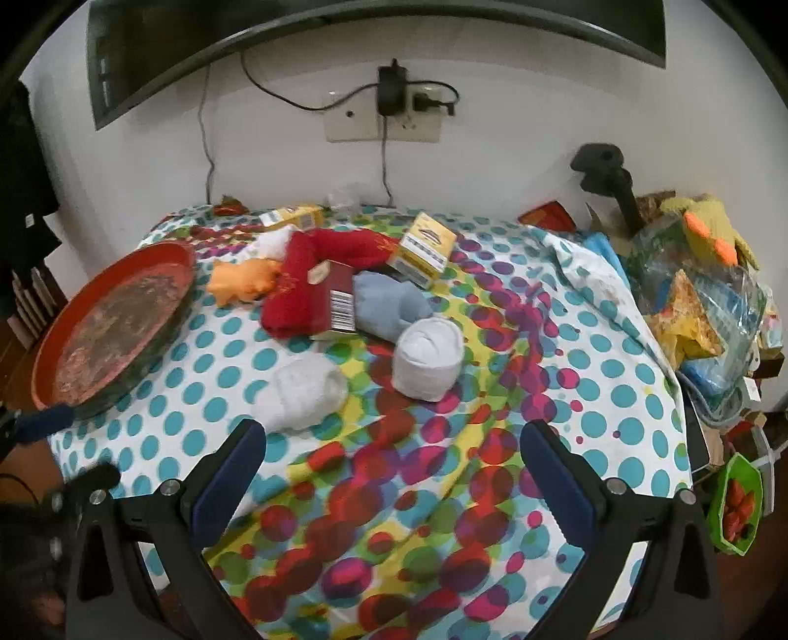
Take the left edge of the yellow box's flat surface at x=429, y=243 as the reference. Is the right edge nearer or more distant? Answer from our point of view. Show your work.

Normal (right, down, forward): [0.45, -0.52, -0.73]
Result: More distant.

